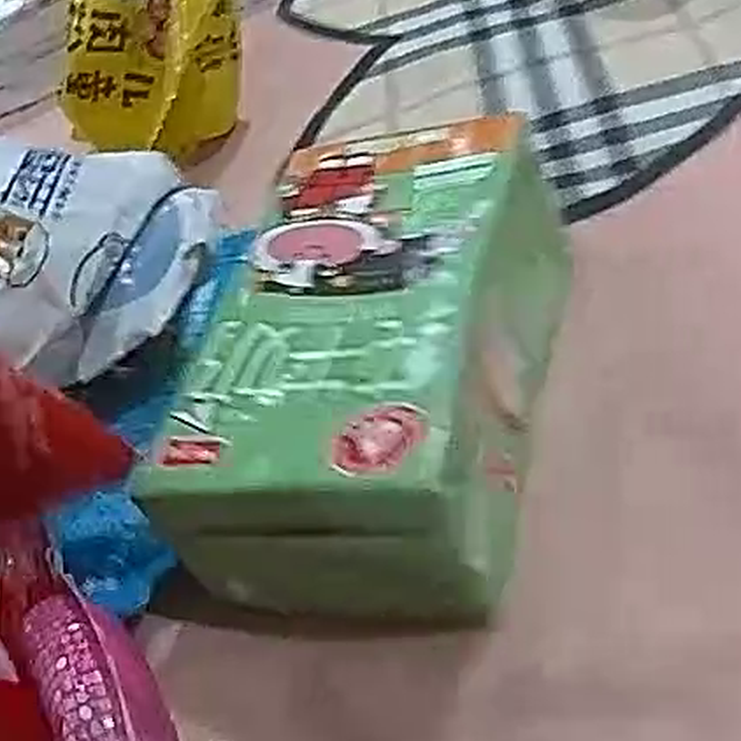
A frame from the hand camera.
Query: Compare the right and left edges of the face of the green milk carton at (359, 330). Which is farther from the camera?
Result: Left.
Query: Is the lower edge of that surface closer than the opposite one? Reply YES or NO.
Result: YES
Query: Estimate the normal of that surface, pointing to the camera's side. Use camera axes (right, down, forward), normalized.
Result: (-0.34, -0.69, -0.63)
